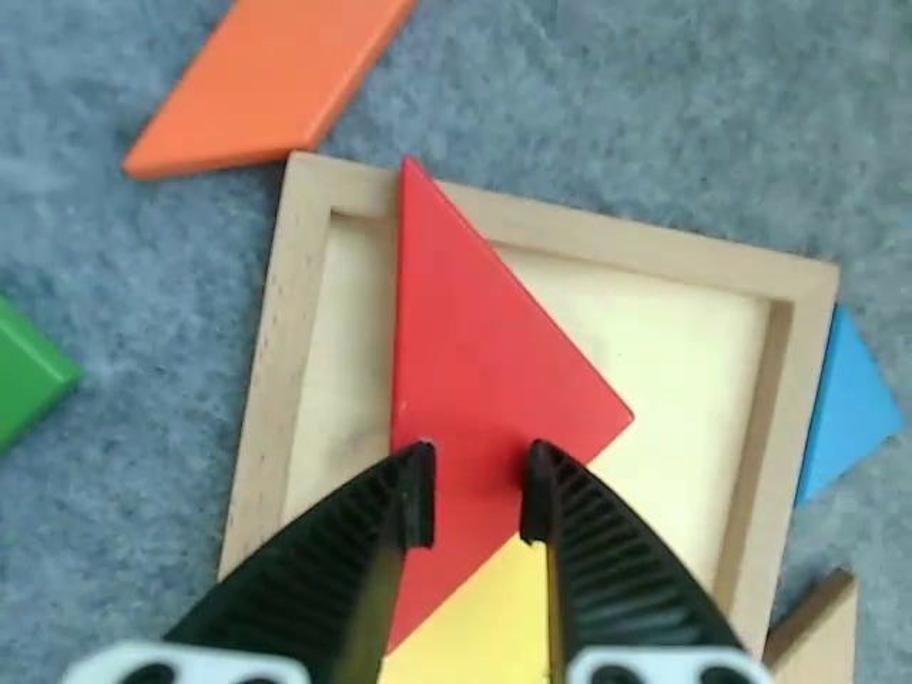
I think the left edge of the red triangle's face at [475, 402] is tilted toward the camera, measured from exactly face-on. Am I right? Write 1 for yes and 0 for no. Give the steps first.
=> Normal (right, down, forward): x=0.23, y=0.10, z=-0.97
Result: 1
